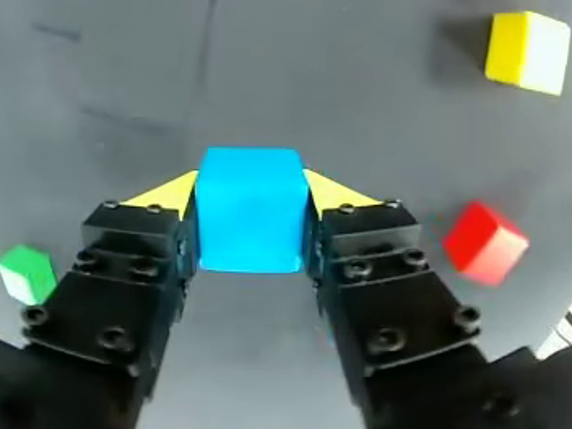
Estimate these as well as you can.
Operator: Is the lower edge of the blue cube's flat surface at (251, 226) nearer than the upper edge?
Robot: nope
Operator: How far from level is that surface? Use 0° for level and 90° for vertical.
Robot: 6°
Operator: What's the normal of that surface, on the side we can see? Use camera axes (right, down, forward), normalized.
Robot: [0.07, 0.51, -0.86]
